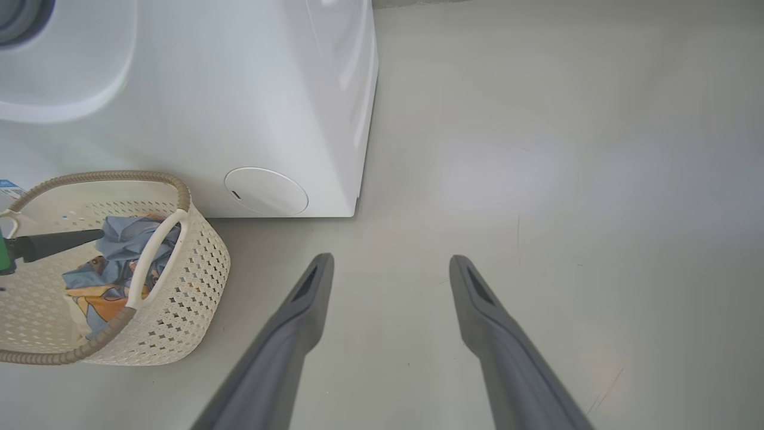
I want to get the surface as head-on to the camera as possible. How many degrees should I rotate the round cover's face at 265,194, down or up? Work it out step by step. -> Normal (right, down, forward): [-0.08, 0.84, -0.53]
Result: turn it 57° up
